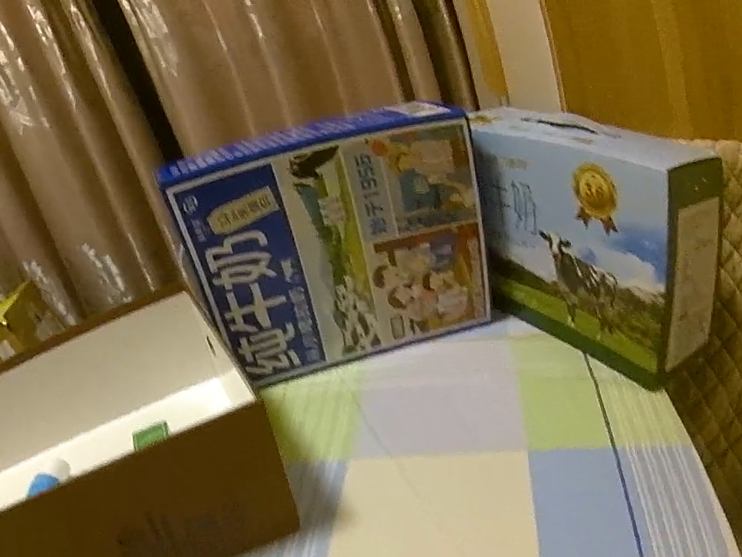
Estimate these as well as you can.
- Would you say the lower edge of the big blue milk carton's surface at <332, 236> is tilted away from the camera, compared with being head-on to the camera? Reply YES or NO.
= YES
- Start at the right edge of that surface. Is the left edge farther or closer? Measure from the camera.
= Closer
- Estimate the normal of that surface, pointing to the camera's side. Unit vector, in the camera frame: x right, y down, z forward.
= [0.33, 0.35, -0.88]
